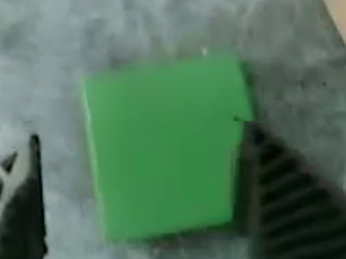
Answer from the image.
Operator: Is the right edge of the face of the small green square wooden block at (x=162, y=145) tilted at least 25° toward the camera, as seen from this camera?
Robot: no
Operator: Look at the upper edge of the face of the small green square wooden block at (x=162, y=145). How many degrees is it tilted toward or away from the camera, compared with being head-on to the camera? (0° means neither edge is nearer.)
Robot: 8° away from the camera
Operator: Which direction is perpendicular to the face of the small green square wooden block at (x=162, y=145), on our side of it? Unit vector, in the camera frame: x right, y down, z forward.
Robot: [-0.21, -0.15, -0.97]
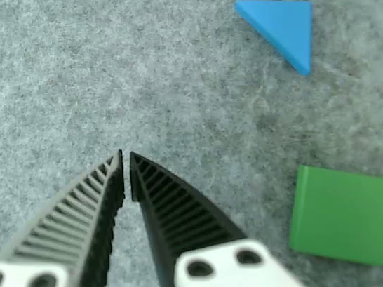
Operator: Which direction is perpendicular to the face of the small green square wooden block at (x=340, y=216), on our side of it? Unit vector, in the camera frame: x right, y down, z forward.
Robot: [-0.09, -0.06, -0.99]
